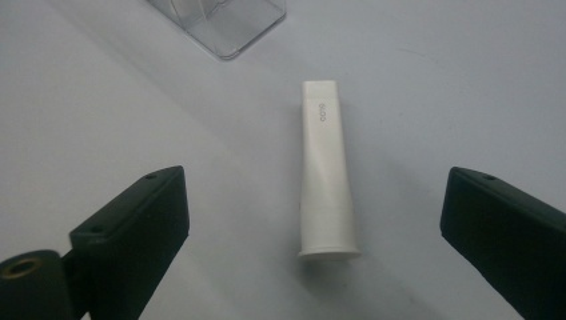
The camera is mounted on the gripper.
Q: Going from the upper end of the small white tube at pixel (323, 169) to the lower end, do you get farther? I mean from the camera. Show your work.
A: Ends: lower (328, 259); upper (319, 80)
Axis, upper to lower (right, down, forward): (-0.02, 0.90, -0.44)
Result: No.
